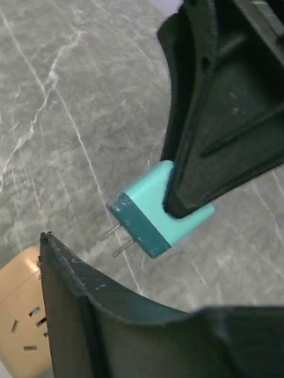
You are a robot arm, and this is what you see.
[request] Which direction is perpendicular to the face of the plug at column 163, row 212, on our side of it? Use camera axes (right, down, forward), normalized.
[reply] (0.35, -0.02, -0.94)
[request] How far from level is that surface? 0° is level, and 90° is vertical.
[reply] 37°
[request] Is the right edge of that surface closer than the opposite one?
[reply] No
